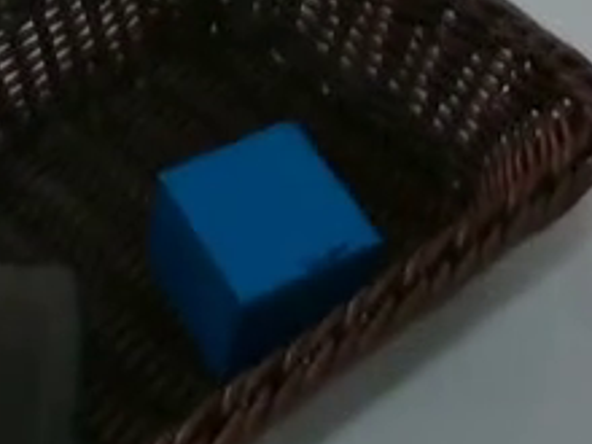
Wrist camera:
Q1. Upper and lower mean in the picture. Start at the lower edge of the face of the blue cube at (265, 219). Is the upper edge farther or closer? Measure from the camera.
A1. Farther

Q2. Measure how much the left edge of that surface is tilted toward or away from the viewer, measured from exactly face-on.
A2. 11° toward

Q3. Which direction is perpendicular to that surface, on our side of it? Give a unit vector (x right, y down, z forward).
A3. (0.16, -0.58, -0.80)

